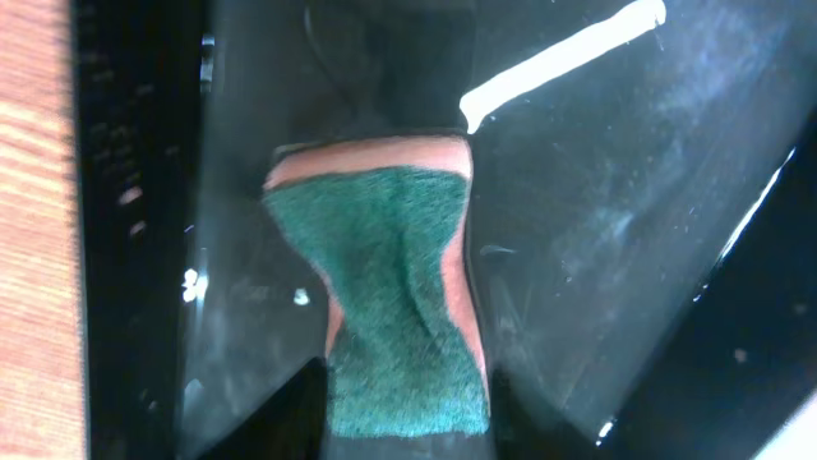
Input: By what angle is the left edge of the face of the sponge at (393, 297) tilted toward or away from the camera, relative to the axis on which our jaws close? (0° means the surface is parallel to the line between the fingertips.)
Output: 4 degrees away
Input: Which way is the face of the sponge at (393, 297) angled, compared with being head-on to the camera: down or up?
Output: down
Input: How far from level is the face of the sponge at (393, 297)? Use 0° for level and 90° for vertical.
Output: 2 degrees
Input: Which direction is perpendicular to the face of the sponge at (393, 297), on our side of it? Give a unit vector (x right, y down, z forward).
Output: (-0.07, 0.37, -0.93)
